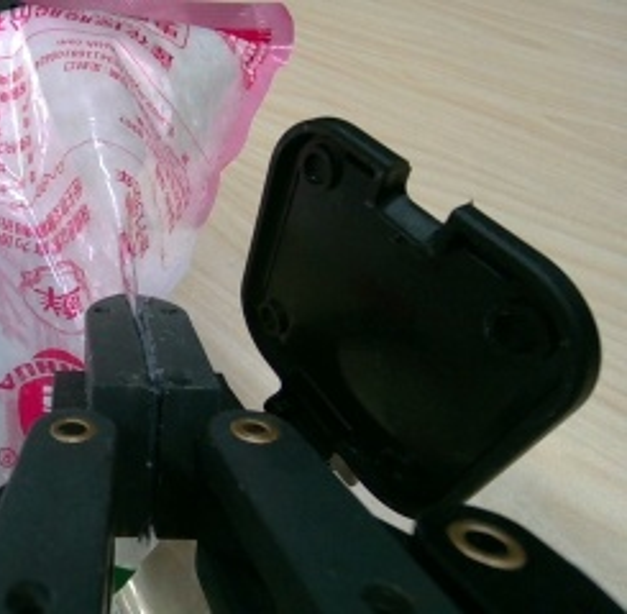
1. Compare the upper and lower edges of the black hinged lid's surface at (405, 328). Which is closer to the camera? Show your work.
Normal (right, down, forward): x=-0.78, y=0.31, z=-0.53
Result: The upper edge
